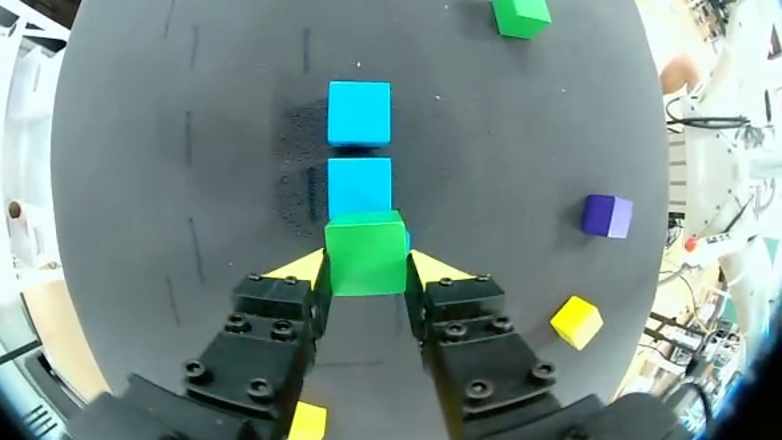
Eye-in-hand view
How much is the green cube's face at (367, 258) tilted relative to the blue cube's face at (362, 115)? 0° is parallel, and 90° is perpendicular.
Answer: 4°.
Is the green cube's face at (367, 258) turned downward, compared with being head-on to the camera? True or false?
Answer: True.
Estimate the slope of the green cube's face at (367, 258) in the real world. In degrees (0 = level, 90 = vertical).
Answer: 3°.
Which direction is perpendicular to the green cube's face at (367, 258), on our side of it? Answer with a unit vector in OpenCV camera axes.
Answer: (0.07, 0.19, -0.98)
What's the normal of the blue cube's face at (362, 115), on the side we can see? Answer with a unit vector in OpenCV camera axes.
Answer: (0.14, 0.17, -0.98)
